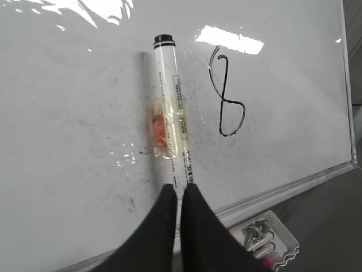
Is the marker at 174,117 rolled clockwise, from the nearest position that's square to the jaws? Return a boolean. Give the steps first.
Ends: upper 162,34; lower 186,197
Axis, lower to upper (right, down, forward): (-0.14, -0.98, -0.10)
Fingers: (-0.01, -0.39, 0.92)
Result: false
